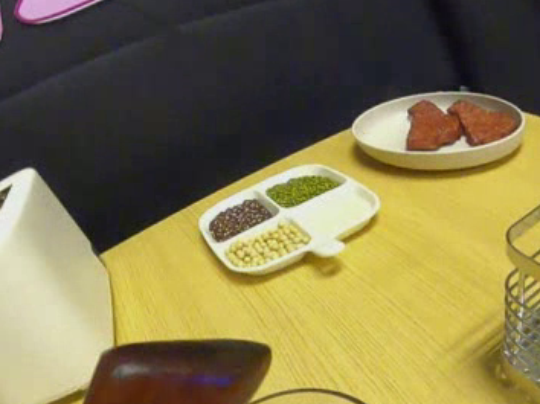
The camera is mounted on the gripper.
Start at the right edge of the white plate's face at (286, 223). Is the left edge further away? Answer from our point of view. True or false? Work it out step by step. Normal (right, down, forward): x=-0.33, y=-0.82, z=-0.46
Result: True.
